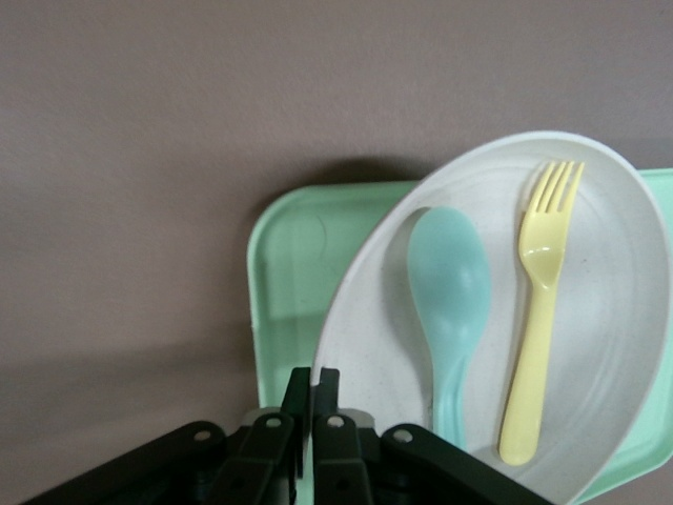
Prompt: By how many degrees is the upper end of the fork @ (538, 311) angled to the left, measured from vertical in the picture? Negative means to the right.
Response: -6

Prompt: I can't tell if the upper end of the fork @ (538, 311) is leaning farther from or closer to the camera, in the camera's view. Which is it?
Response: Closer to the camera.

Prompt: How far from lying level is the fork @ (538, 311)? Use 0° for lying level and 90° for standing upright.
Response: 1°.

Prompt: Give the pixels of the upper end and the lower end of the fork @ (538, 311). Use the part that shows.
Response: (554, 161) and (520, 468)

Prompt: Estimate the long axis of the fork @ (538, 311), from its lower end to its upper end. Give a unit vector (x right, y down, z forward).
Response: x=0.01, y=-0.98, z=-0.18

